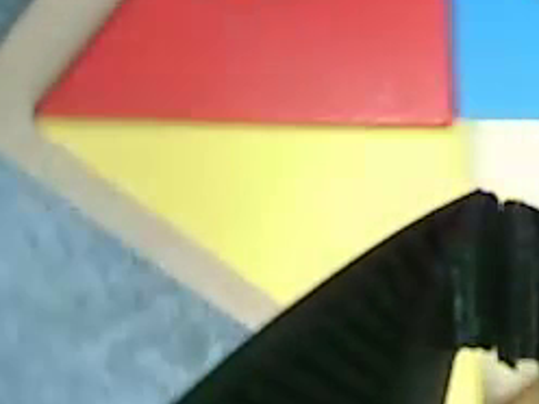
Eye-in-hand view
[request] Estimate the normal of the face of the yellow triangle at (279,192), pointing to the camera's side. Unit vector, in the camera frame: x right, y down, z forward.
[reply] [-0.29, 0.60, -0.74]
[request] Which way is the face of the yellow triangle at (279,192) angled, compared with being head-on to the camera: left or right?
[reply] Left.
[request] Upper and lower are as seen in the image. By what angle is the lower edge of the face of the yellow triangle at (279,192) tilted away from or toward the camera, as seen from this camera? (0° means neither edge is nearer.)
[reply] 38 degrees away.
